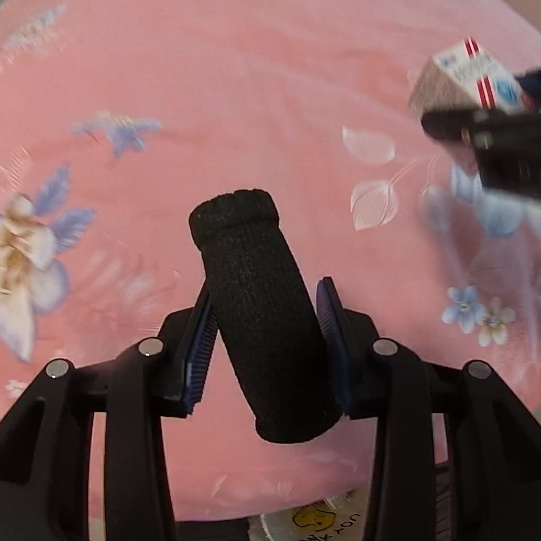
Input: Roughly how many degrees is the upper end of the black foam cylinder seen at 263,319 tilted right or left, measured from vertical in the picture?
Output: 18 degrees left.
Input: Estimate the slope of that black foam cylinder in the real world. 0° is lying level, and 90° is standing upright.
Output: 7 degrees.
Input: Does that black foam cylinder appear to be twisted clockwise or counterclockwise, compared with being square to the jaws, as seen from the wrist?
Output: Counterclockwise.
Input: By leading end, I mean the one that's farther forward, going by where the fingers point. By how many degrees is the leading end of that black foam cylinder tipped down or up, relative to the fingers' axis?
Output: 53 degrees up.
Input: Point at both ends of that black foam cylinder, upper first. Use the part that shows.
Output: 225,194 and 306,441
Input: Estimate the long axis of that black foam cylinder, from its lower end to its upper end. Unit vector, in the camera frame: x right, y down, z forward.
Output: x=-0.31, y=-0.94, z=0.17
